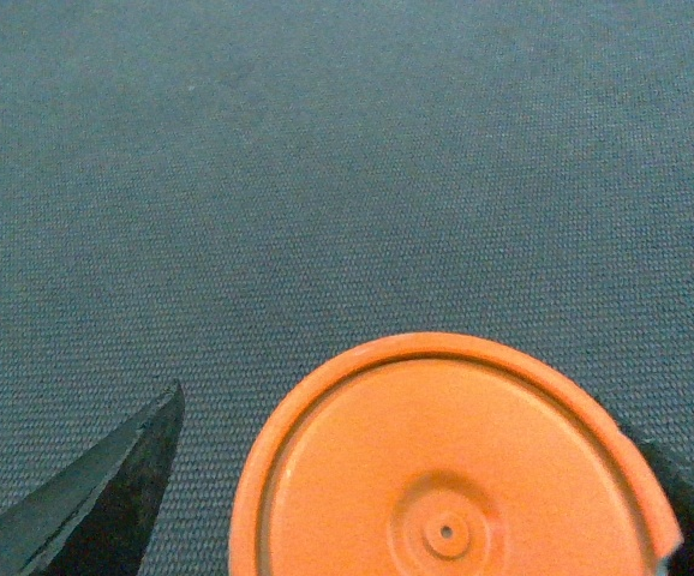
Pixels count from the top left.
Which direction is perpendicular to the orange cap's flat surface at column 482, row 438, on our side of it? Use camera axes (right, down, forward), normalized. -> (0.02, -0.41, -0.91)
